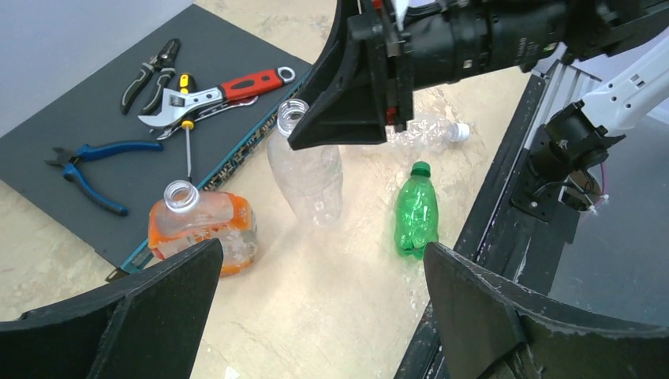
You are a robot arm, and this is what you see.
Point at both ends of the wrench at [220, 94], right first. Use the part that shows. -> [295, 72] and [139, 117]
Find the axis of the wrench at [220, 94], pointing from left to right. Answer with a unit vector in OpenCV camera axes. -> x=0.83, y=-0.39, z=0.39
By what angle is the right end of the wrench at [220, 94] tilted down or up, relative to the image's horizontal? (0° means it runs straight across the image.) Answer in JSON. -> {"direction": "up", "degrees": 16}
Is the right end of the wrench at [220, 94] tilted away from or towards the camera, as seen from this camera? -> Away.
